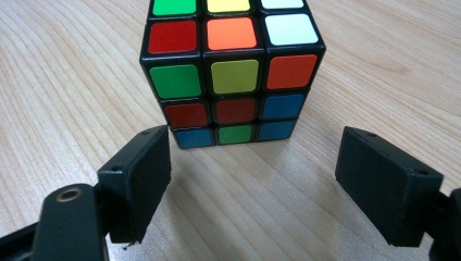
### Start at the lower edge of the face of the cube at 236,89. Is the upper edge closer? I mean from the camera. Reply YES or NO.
YES

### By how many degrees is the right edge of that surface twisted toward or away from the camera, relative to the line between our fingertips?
5° away

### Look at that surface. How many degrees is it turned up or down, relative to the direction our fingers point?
39° down

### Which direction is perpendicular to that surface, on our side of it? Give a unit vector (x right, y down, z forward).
x=0.09, y=0.83, z=-0.54

